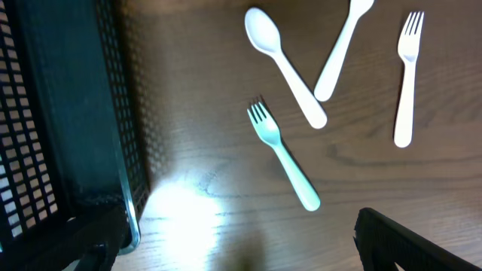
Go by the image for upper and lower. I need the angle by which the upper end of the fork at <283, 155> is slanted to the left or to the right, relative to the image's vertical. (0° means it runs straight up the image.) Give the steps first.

Ends: upper <251, 105>; lower <316, 209>
Result: 32 degrees to the left

